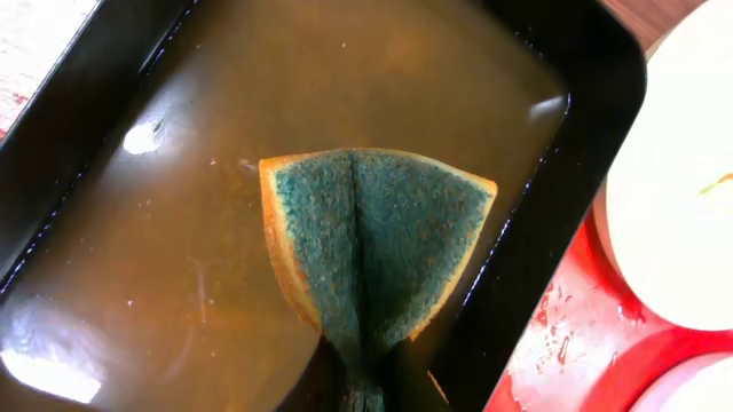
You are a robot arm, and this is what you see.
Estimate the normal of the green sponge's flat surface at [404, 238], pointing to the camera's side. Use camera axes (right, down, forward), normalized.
x=-0.02, y=-0.20, z=-0.98
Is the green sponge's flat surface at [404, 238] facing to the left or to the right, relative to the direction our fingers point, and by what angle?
left by 1 degree
